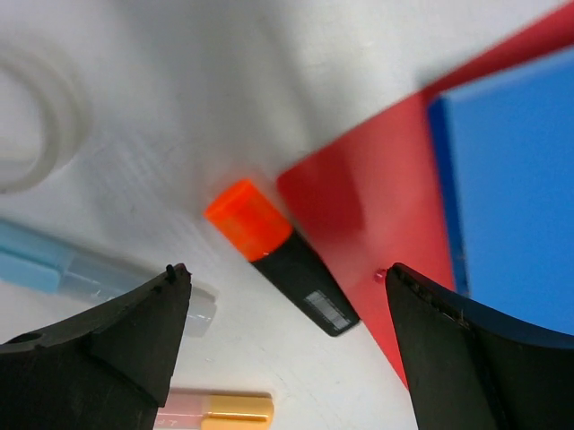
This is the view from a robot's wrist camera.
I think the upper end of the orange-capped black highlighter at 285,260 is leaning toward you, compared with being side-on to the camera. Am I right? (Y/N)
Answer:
Y
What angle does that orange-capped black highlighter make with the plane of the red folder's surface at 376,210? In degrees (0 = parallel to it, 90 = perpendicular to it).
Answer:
3°
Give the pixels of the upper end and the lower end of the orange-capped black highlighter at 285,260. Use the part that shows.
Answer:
223,191 and 350,331
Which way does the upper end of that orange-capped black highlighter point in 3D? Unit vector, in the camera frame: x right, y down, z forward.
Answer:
(-0.58, -0.70, -0.42)
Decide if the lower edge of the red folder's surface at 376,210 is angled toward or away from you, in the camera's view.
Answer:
away from me
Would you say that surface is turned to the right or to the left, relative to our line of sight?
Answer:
to the right
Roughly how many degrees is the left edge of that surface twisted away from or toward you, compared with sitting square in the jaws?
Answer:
5° toward me
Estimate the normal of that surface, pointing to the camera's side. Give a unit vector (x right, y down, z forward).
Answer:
(0.08, 0.40, -0.91)
